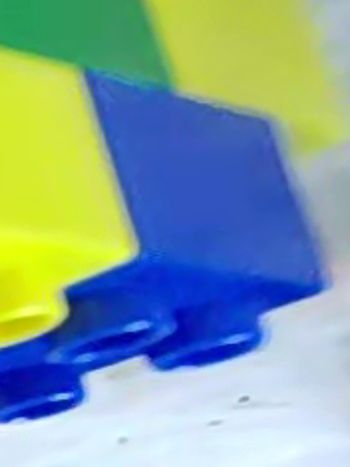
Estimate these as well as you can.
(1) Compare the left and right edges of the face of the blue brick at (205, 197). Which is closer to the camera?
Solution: The left edge
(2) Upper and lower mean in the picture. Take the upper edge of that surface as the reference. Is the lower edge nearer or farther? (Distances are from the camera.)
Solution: Nearer
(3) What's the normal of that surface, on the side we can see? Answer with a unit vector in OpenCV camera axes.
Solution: [0.84, -0.38, -0.39]
